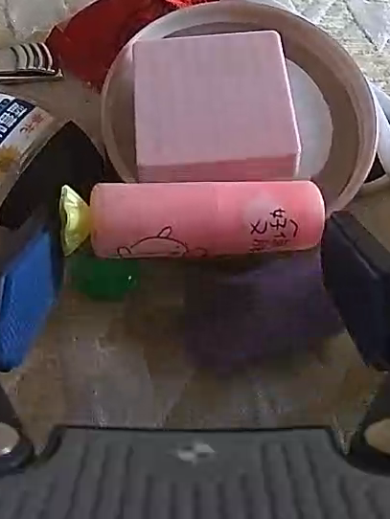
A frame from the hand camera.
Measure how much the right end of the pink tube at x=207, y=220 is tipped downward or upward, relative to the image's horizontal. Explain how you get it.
Ends: right x=326, y=213; left x=88, y=224
Result: 3 degrees upward
